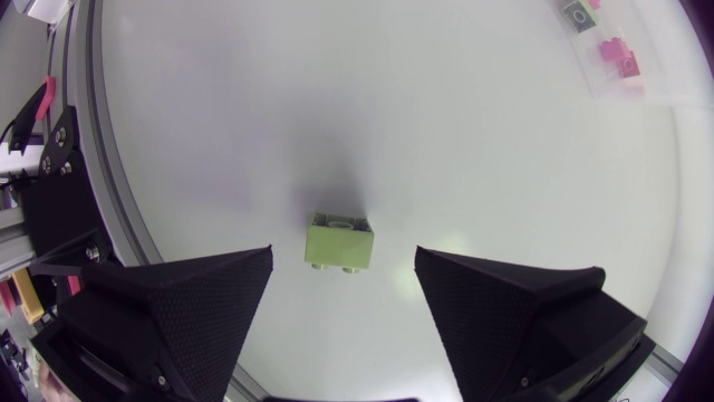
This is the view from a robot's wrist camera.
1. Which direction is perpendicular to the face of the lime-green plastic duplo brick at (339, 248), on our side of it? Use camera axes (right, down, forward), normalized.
(0.07, 0.15, -0.99)
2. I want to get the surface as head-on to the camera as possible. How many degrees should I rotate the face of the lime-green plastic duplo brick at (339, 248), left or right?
0 degrees
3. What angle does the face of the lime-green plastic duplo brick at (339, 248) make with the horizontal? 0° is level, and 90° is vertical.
1 degree
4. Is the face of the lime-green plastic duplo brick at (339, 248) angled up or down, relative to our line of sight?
down
